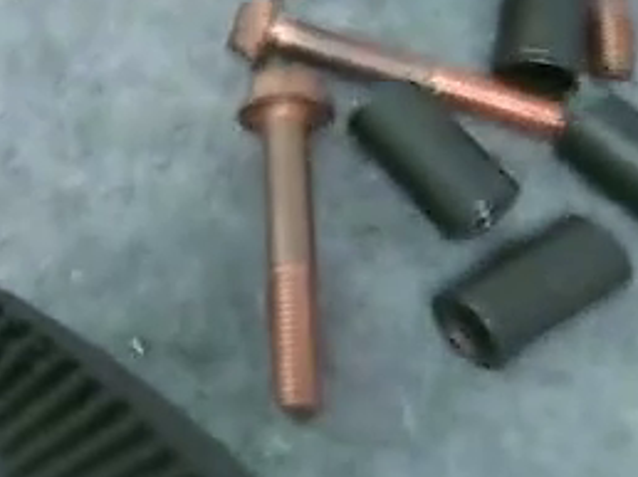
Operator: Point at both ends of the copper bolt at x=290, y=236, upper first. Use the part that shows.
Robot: x=282, y=64 and x=299, y=416
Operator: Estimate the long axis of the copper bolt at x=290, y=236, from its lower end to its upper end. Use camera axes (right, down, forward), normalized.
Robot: [-0.03, -0.93, 0.37]
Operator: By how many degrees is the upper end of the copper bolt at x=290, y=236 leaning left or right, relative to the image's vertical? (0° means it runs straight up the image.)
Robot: 3° left
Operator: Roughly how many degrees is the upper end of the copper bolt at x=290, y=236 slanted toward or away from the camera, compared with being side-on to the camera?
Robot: 22° away from the camera
